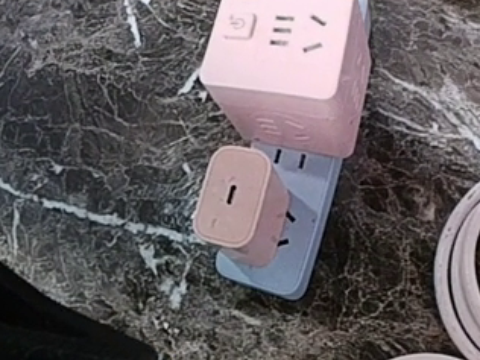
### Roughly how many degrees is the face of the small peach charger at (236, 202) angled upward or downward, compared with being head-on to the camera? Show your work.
Normal (right, down, forward): (-0.27, -0.33, -0.90)
Result: 18° up

